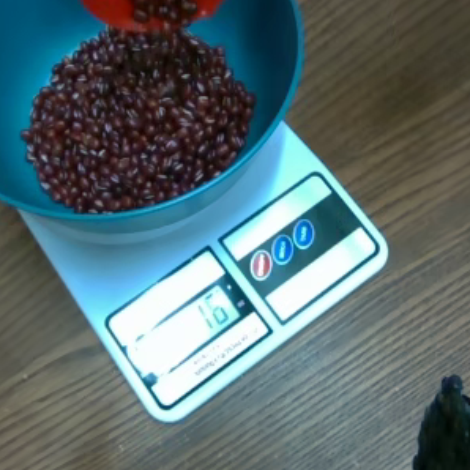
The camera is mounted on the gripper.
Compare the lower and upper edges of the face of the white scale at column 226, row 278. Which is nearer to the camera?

The lower edge

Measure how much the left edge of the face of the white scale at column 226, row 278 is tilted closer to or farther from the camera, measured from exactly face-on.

3° closer to the camera

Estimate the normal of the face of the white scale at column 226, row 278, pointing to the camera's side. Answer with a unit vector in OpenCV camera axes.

x=0.07, y=-0.24, z=-0.97

